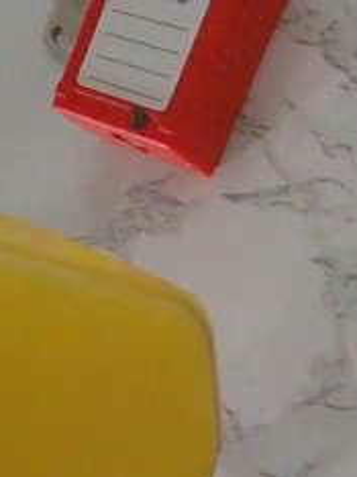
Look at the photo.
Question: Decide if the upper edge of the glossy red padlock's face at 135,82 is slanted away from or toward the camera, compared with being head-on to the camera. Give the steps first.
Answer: Normal (right, down, forward): [-0.49, -0.26, -0.83]
Result: away

